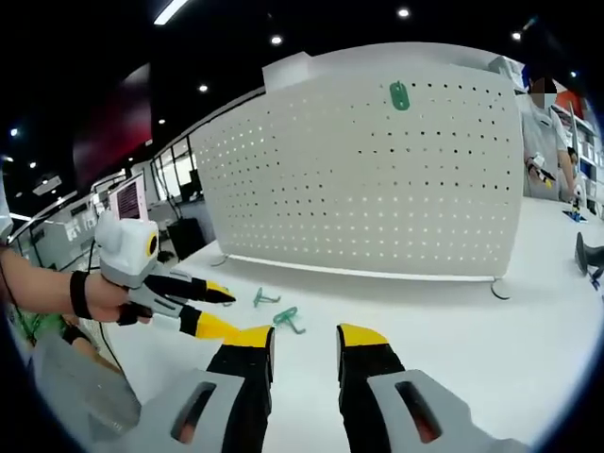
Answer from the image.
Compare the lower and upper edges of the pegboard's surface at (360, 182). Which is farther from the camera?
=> lower
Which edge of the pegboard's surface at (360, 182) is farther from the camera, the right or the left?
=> left
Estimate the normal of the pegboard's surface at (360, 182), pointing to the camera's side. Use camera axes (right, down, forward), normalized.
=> (-0.45, 0.39, -0.81)
